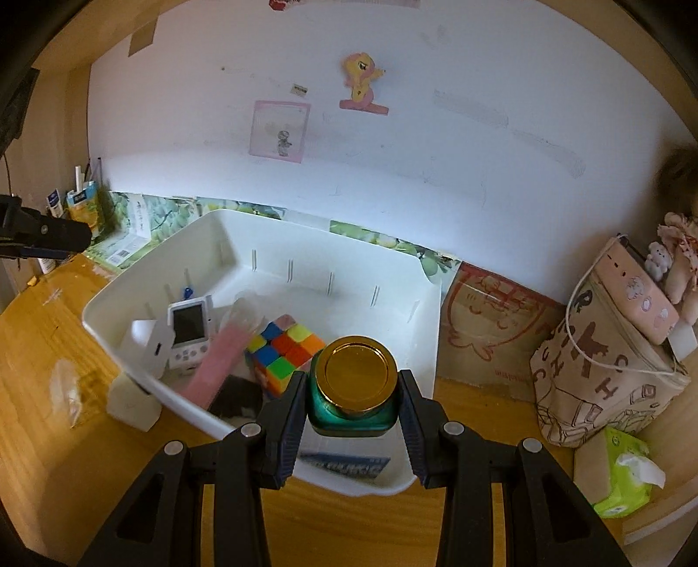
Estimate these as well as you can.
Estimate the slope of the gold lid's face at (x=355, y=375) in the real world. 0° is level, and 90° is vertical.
14 degrees
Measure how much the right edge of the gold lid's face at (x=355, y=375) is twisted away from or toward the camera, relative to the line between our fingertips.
Away from the camera by 3 degrees
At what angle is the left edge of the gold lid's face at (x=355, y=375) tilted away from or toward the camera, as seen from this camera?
Toward the camera by 3 degrees
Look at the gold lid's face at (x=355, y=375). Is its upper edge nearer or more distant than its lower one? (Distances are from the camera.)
More distant
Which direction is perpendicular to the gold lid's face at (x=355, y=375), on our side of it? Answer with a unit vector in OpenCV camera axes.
x=0.04, y=-0.64, z=-0.77
